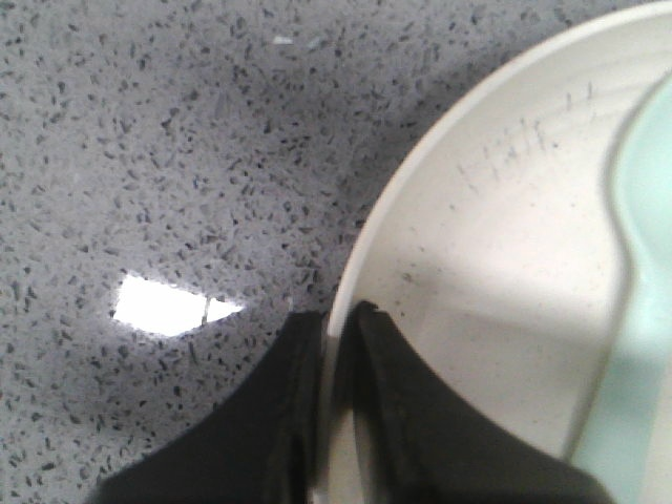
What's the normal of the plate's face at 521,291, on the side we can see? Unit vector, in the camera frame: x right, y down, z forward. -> [0.07, 0.10, -0.99]
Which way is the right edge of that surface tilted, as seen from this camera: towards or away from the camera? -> away from the camera
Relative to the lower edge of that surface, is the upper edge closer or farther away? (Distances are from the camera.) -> closer
